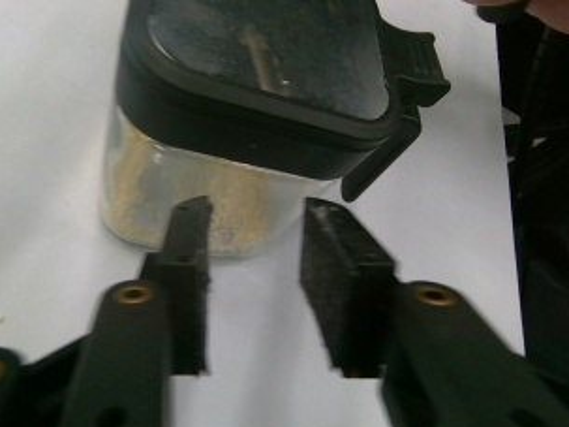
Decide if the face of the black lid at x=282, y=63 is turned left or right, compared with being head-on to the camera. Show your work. Normal (right, down, forward): (0.44, -0.43, -0.79)
Result: Right.
